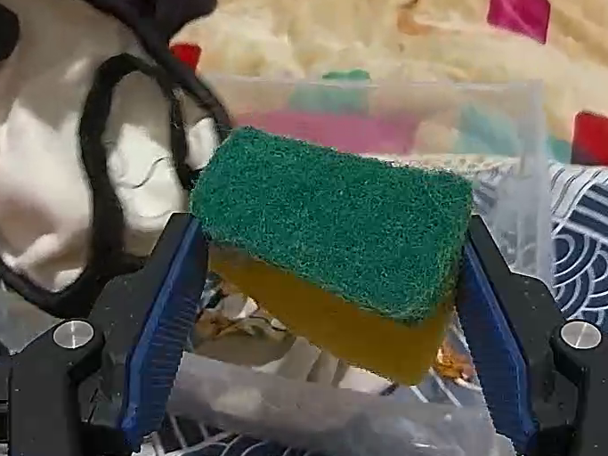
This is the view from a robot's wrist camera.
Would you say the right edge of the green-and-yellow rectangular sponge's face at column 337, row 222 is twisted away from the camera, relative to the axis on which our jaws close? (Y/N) N
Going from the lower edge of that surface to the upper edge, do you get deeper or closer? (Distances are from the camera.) Deeper
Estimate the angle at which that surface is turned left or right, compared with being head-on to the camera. Left by 9°
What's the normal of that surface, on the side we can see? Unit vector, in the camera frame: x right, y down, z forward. (-0.19, -0.48, -0.86)
